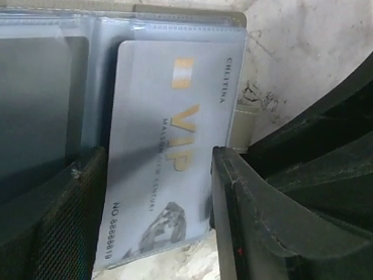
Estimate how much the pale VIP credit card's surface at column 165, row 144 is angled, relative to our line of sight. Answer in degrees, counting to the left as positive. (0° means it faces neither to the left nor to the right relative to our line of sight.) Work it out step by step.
Normal (right, down, forward): [0.61, 0.36, -0.71]
Result: -38
